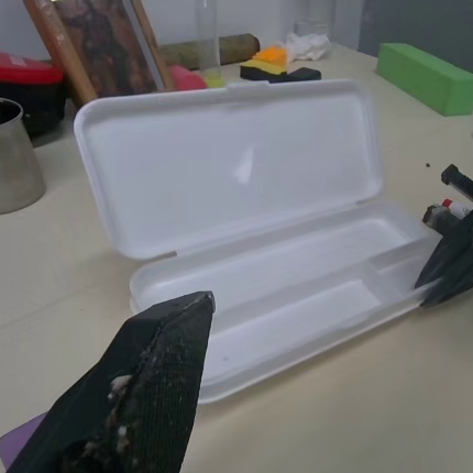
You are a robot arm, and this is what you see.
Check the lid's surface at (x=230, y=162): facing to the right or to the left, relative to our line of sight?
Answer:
right
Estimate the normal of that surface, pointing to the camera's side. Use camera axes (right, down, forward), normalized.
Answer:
[0.39, 0.18, -0.90]
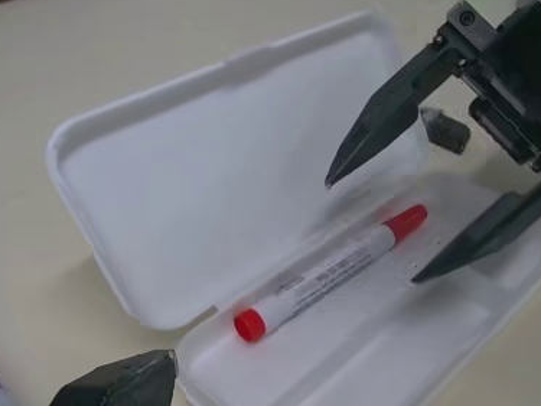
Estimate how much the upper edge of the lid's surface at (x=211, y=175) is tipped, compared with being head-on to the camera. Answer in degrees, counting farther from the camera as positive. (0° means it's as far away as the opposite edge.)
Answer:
7
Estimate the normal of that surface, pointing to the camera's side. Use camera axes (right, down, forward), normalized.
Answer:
[0.55, -0.06, -0.83]
